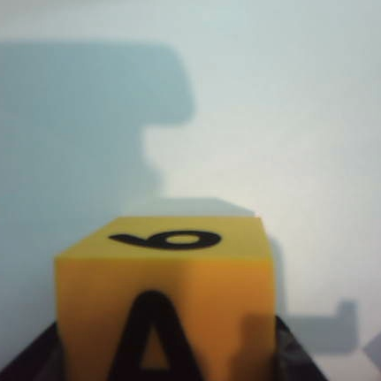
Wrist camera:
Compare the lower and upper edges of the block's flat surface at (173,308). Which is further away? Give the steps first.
Normal (right, down, forward): x=-0.02, y=0.15, z=-0.99
Result: lower
